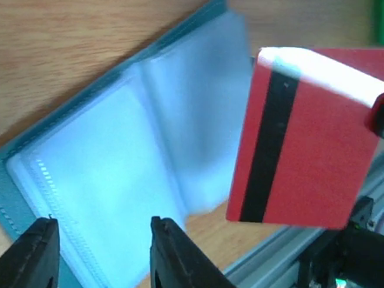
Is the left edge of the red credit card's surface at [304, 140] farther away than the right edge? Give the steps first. Normal (right, down, forward): [0.16, 0.46, -0.87]
Result: no
